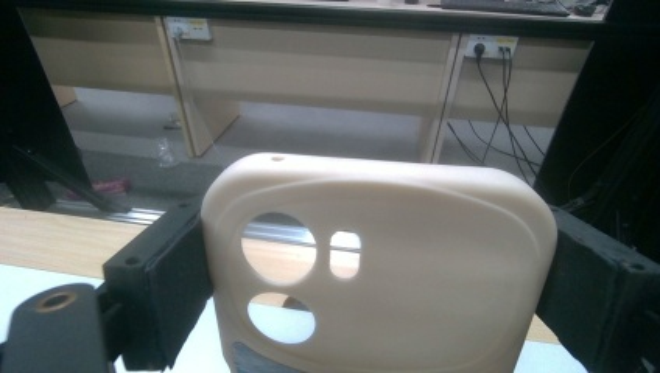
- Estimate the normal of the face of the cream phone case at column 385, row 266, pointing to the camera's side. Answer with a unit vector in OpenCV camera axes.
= [-0.13, 0.29, -0.95]
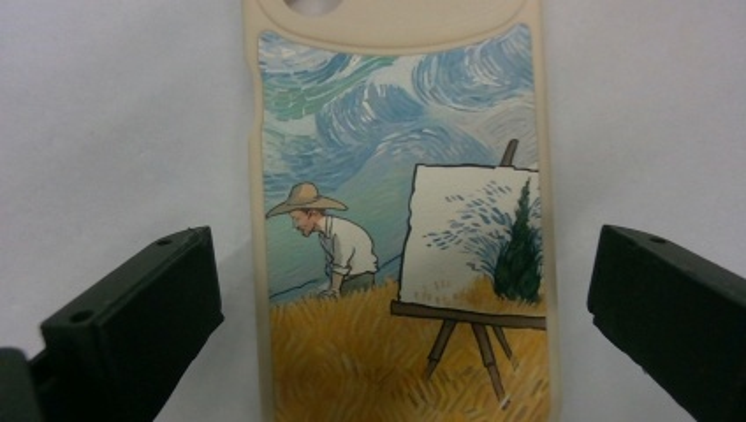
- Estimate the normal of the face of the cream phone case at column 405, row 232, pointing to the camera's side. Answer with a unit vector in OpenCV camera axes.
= [0.04, -0.06, -1.00]
